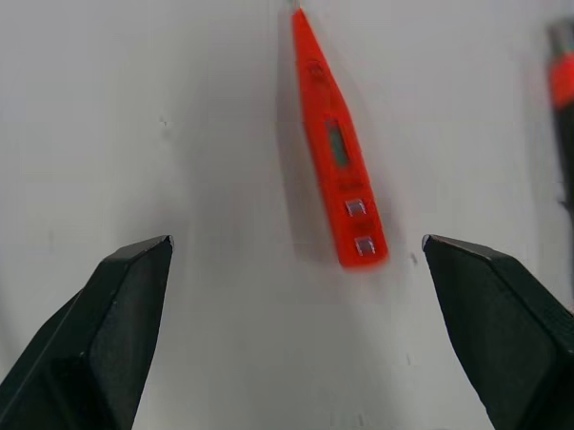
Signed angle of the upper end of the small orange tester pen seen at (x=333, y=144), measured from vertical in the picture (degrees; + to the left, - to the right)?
15
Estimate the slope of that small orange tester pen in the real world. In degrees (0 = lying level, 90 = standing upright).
3°
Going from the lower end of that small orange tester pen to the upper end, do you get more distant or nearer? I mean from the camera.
more distant
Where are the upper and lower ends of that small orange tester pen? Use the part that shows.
(x=297, y=8) and (x=365, y=267)
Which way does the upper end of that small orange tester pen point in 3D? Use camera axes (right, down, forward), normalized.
[-0.22, -0.95, 0.20]
